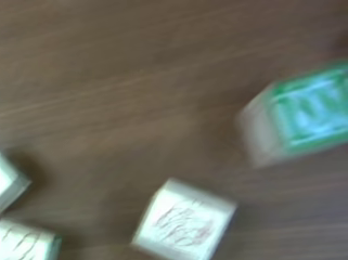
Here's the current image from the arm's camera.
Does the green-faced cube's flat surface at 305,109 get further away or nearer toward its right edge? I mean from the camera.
further away
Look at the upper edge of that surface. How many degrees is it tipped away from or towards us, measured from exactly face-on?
14 degrees away
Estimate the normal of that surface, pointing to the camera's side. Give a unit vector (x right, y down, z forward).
(0.14, -0.21, -0.97)
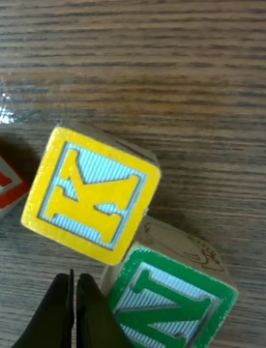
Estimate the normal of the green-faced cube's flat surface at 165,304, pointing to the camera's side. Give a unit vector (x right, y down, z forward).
(-0.01, 0.20, -0.98)
